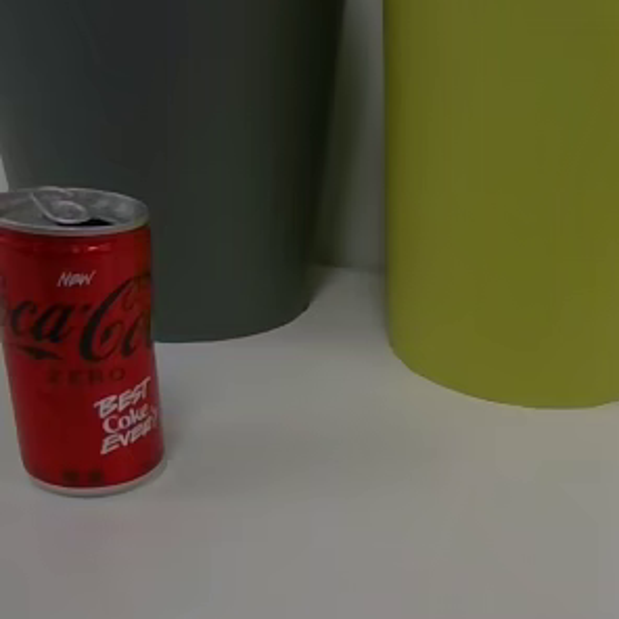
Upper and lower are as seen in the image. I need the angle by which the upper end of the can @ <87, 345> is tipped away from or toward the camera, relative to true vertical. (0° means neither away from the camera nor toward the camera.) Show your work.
Ends: upper <85, 188>; lower <89, 495>
Axis, lower to upper (right, down, forward): x=0.12, y=-0.94, z=-0.32
Up: x=0.05, y=-0.93, z=-0.37
Result: away by 1 degree

